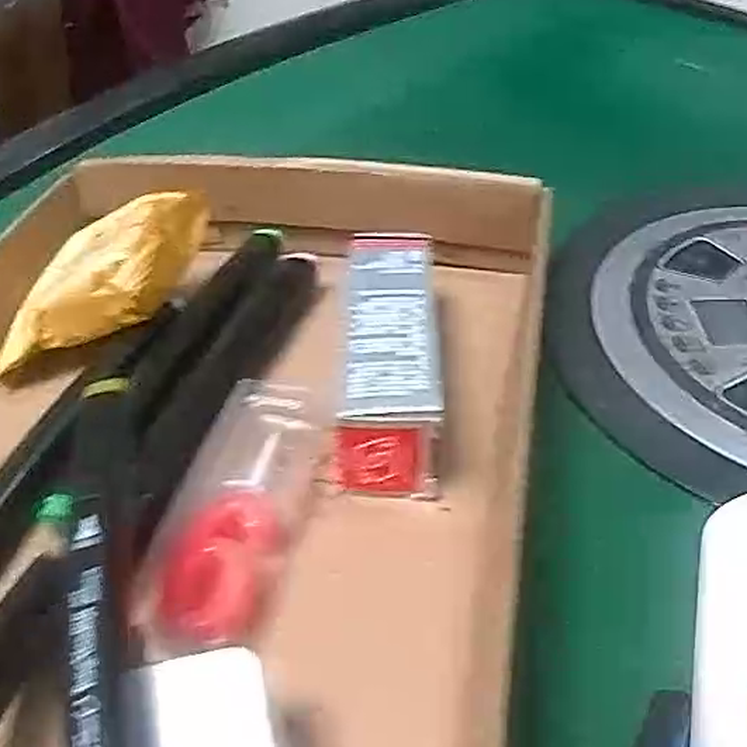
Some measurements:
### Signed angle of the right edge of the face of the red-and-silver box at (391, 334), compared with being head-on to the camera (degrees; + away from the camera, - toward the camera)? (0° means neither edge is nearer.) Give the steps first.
Normal (right, down, forward): [-0.05, -0.79, -0.61]
Result: -3

